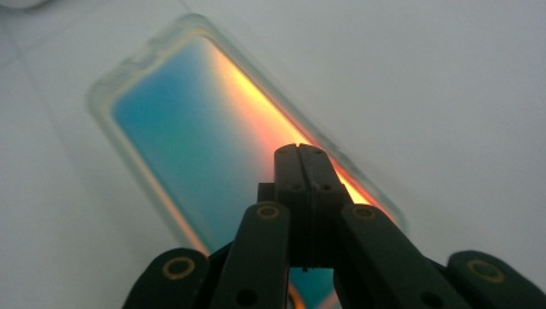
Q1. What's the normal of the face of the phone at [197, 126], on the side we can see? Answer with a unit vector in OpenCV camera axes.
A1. (-0.10, -0.26, -0.96)

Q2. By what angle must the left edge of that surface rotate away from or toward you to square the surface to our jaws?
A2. Turn it 6 degrees toward me.

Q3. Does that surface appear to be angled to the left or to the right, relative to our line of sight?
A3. To the left.

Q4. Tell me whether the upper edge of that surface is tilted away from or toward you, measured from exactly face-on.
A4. Away from me.

